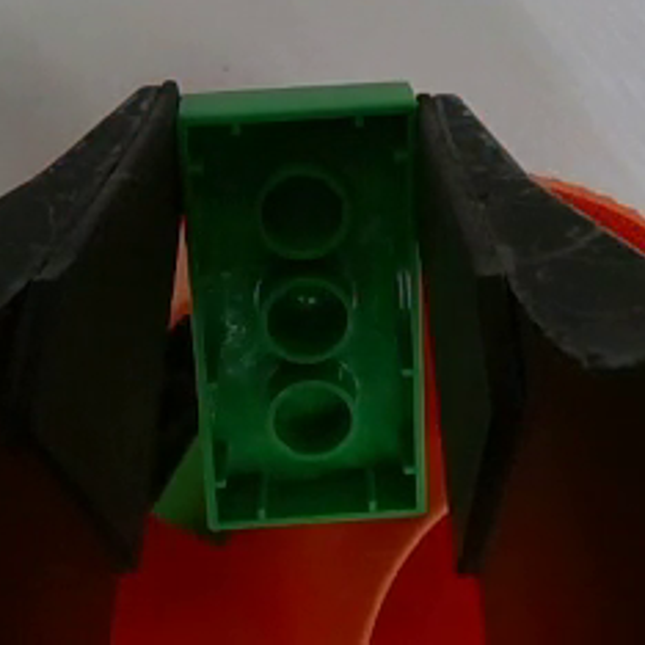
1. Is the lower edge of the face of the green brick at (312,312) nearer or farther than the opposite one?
Farther.
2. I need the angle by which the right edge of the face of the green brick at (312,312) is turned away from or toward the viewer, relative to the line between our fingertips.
Away from the viewer by 4°.
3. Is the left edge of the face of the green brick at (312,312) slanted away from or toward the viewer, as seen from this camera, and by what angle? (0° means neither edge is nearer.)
Toward the viewer by 3°.
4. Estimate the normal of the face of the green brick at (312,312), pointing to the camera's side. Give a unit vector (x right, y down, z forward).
[0.05, 0.45, -0.89]
